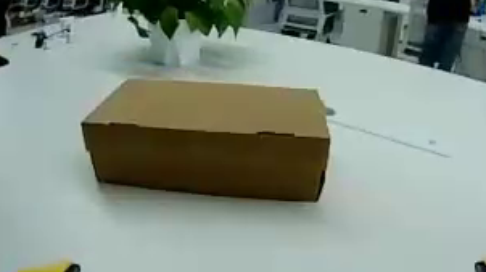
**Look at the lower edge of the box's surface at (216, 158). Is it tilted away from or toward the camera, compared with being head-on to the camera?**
away from the camera

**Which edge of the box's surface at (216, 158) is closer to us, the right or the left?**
the right edge

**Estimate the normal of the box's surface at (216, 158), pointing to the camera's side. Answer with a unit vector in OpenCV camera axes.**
(-0.10, 0.49, -0.86)

